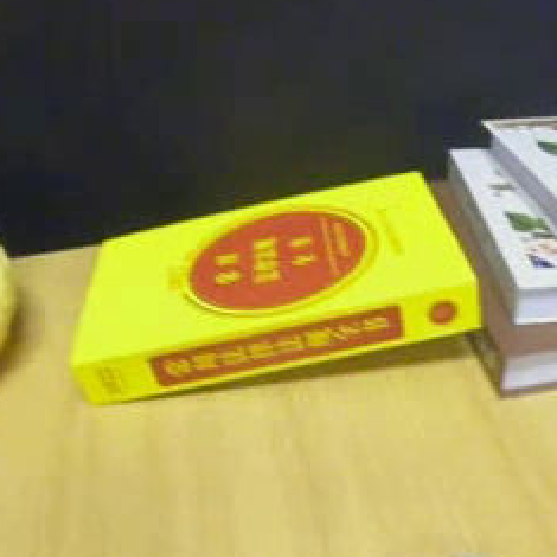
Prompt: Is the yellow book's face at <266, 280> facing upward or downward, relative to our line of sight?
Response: upward

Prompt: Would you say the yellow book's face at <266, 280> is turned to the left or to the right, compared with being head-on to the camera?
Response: to the left

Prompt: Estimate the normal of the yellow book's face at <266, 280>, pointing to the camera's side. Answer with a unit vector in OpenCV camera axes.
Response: (-0.23, -0.80, -0.55)

